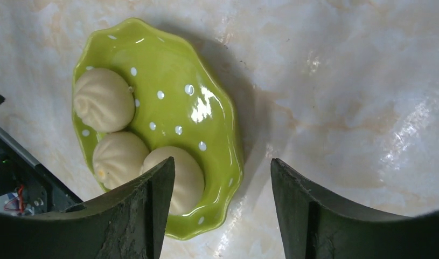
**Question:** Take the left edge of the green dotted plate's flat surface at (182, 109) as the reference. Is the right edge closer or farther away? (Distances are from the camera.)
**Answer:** Closer.

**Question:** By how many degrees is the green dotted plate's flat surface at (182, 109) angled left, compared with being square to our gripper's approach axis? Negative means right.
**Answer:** 32

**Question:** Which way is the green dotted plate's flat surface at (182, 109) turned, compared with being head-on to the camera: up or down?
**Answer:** Down.

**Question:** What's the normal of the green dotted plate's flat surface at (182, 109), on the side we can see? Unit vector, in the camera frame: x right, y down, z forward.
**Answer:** x=-0.50, y=0.27, z=-0.82

